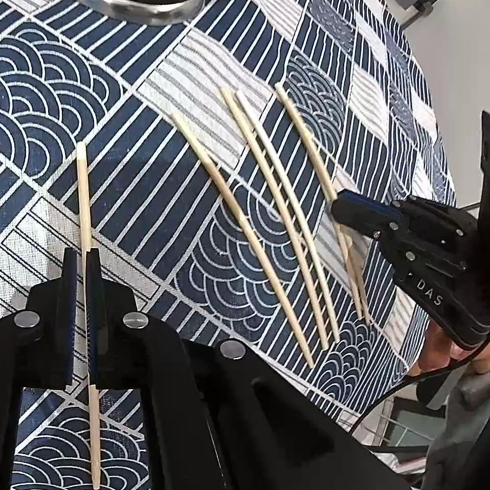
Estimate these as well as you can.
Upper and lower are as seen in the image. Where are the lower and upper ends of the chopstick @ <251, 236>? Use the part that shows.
<311, 368> and <172, 112>

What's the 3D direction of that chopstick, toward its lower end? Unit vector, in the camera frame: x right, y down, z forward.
[0.48, 0.81, 0.32]

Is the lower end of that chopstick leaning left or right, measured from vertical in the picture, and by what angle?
right by 28 degrees

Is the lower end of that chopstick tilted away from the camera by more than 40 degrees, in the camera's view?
no

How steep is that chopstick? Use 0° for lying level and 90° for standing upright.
0 degrees

